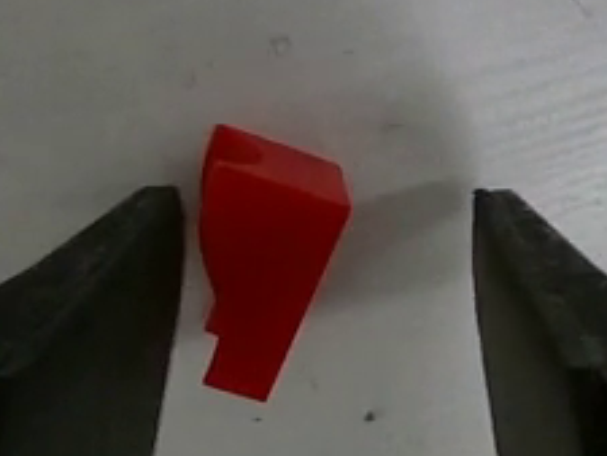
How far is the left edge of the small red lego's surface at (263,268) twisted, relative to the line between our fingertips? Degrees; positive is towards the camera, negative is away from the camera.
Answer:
2
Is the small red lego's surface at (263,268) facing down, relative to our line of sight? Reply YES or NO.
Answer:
YES
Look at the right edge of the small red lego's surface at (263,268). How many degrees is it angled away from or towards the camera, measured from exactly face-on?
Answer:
3 degrees towards
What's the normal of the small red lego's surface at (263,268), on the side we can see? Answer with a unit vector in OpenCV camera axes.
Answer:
[-0.01, 0.48, -0.88]
